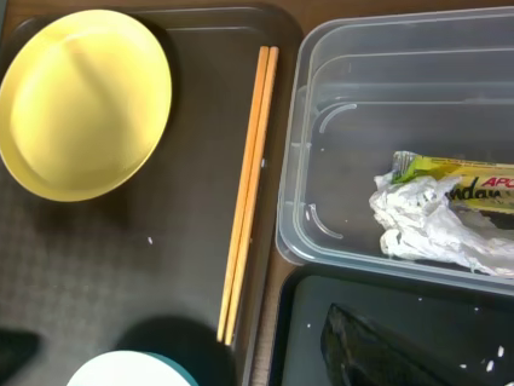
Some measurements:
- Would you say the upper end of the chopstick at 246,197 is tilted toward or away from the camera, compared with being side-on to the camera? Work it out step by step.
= Ends: upper 269,47; lower 223,344
Axis, lower to upper (right, down, forward): (0.14, -0.98, 0.14)
Result: Away from the camera.
